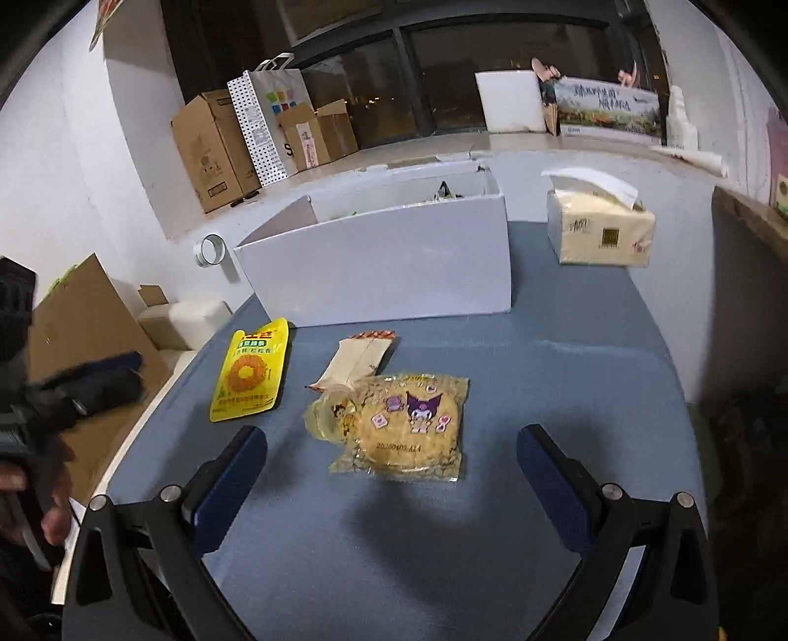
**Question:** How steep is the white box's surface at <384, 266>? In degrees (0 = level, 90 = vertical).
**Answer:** 89°

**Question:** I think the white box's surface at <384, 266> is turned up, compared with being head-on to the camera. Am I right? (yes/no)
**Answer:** no

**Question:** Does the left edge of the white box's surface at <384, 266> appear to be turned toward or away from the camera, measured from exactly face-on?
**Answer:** away from the camera

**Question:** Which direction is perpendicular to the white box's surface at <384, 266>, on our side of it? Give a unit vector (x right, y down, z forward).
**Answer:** x=-0.18, y=0.64, z=-0.75

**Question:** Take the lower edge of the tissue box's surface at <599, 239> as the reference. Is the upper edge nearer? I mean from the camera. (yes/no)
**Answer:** yes

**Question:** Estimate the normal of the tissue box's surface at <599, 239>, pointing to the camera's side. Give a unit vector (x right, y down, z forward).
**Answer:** x=-0.26, y=0.63, z=-0.74

